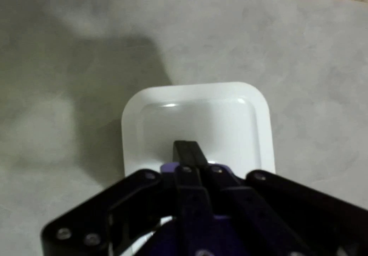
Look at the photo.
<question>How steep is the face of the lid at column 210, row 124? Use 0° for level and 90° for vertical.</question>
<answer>7 degrees.</answer>
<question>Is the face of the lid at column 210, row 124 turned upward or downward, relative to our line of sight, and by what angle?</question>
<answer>1 degree upward.</answer>
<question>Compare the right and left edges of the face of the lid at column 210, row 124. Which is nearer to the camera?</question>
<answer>The left edge.</answer>
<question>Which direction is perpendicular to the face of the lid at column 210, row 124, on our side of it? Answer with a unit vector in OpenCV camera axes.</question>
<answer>(0.16, 0.00, -0.99)</answer>
